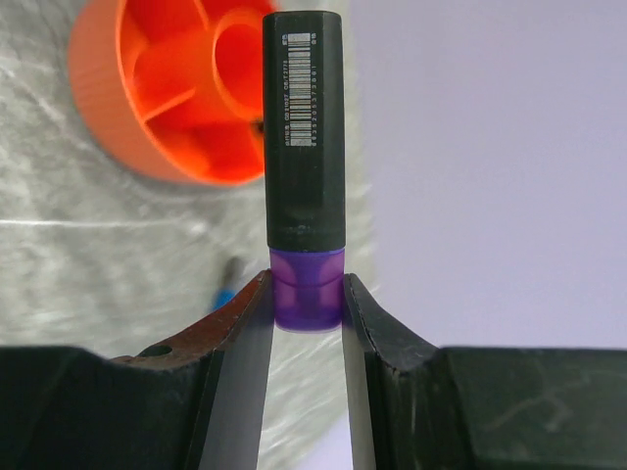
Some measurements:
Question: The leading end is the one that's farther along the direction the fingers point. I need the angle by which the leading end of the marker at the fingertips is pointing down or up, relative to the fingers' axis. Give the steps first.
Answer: Ends: upper [299, 11]; lower [309, 331]
Axis, lower to upper (right, down, forward): x=-0.03, y=-0.97, z=-0.23
Fingers: x=0.02, y=-0.77, z=0.64
Result: 53° up

